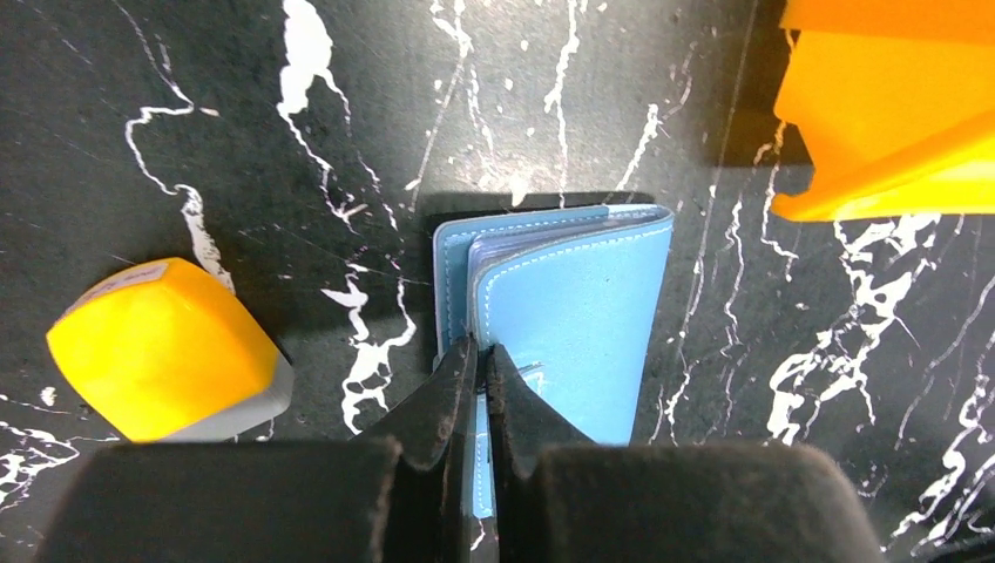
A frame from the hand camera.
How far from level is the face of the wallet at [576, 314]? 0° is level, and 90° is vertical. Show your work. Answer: Normal (right, down, forward): [0.46, 0.34, -0.82]
Up: [0.25, 0.47, -0.85]
Result: 14 degrees
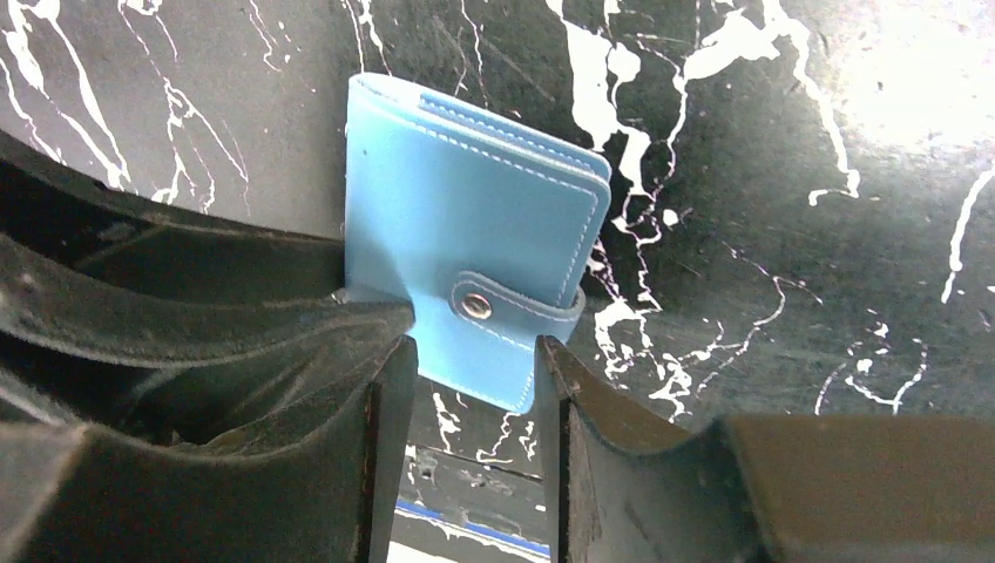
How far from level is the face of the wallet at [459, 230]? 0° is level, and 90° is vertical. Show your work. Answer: Normal (right, down, forward): [-0.37, 0.55, -0.75]
Up: [-0.34, 0.57, -0.74]
Result: 2 degrees
